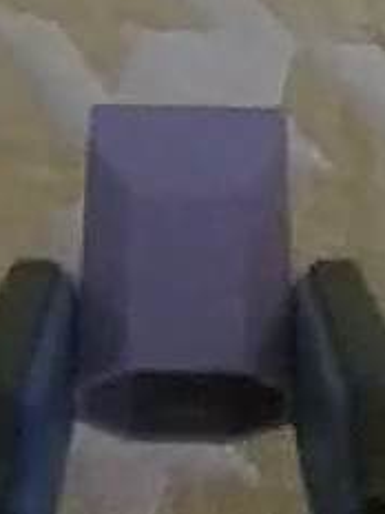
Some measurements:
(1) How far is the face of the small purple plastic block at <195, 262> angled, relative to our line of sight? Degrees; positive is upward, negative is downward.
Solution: 27
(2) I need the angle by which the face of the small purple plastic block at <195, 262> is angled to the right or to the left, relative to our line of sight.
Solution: left by 1°
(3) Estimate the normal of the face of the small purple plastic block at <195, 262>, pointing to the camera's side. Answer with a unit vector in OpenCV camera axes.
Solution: x=-0.01, y=-0.46, z=-0.89
